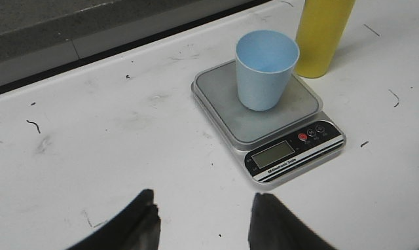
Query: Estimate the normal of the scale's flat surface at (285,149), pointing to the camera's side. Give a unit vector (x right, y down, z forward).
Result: [0.06, -0.53, -0.84]
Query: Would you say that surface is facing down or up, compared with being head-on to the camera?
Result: Up
